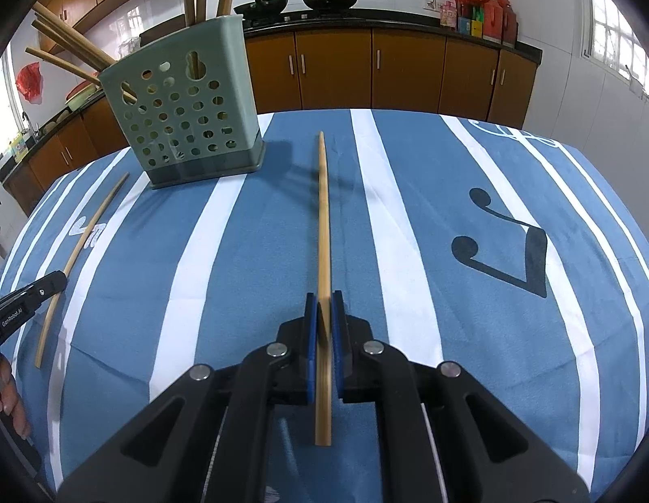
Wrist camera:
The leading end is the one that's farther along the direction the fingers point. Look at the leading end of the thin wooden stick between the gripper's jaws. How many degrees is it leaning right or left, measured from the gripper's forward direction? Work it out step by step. Ends: upper (322, 131); lower (325, 446)
Axis, lower to upper (right, down, forward): [-0.01, -0.79, 0.62]
Fingers: [-0.01, -0.30, 0.95]
Result: 0 deg.
